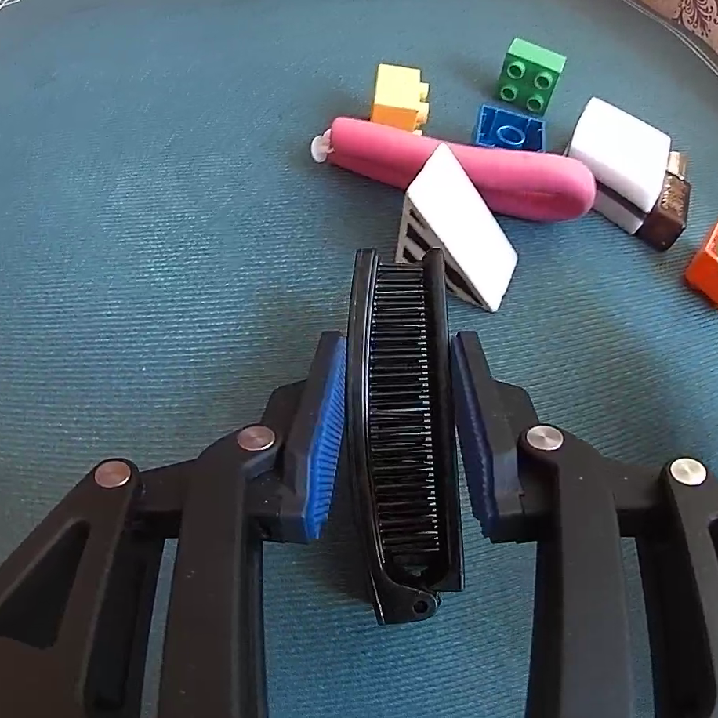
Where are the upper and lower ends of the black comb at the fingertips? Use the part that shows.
(393, 249) and (415, 622)
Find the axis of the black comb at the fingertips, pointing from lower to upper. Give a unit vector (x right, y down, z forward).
[-0.03, -0.97, 0.22]
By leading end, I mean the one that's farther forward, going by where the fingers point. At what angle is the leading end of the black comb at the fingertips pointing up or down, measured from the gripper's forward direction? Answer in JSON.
{"direction": "up", "degrees": 46}
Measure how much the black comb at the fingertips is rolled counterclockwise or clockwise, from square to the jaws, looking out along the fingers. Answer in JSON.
{"direction": "counterclockwise", "degrees": 4}
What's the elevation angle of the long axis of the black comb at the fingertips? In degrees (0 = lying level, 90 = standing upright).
12°
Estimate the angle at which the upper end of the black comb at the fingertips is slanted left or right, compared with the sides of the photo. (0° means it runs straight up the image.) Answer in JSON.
{"direction": "left", "degrees": 3}
